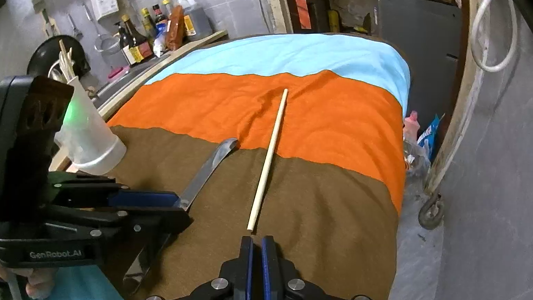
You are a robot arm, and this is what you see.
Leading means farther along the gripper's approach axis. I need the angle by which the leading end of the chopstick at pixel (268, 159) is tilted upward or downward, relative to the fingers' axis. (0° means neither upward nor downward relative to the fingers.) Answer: 40 deg up
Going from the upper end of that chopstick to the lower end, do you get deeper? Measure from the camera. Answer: no
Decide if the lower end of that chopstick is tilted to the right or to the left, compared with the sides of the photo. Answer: left
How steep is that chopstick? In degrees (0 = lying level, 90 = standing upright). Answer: 0 deg
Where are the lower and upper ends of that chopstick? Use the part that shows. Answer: (249, 231) and (286, 88)
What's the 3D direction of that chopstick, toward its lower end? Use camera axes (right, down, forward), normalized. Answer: x=-0.19, y=0.68, z=-0.71
